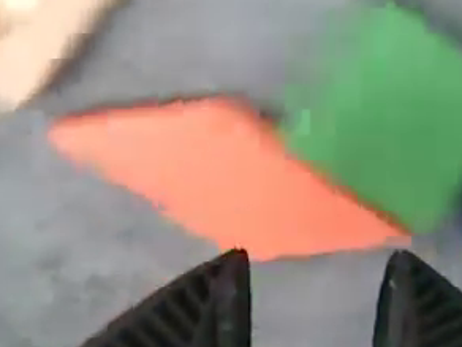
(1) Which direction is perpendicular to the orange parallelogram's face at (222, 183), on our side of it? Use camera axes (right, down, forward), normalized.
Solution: [-0.13, 0.45, -0.88]
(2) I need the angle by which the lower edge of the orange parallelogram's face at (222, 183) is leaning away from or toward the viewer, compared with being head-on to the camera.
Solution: away by 28 deg
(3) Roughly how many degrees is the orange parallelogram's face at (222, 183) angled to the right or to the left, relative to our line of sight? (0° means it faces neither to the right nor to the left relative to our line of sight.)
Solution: left by 9 deg
